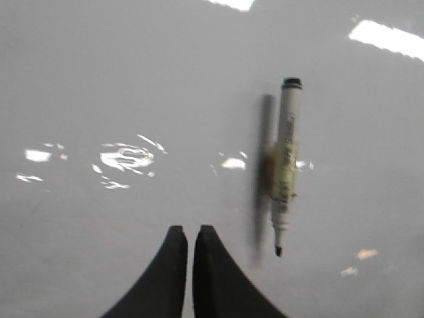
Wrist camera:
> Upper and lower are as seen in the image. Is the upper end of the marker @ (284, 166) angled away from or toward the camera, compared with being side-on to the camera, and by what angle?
away from the camera by 7°
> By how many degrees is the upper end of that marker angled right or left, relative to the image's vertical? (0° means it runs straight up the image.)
right by 5°
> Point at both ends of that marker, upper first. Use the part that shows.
(293, 77) and (276, 256)
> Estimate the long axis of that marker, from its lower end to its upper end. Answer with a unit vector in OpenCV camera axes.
[0.12, -0.99, 0.11]
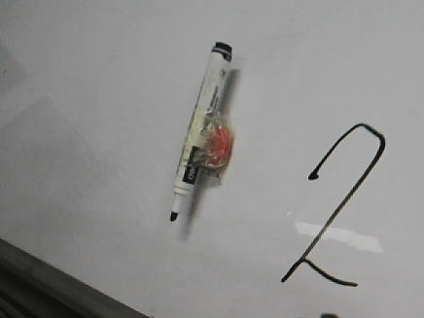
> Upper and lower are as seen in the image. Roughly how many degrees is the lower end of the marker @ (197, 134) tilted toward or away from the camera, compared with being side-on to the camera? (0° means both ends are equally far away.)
toward the camera by 2°
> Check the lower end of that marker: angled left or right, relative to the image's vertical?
left
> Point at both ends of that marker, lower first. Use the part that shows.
(171, 221) and (224, 43)
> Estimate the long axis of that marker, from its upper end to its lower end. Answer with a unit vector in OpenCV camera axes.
[-0.30, 0.96, 0.00]
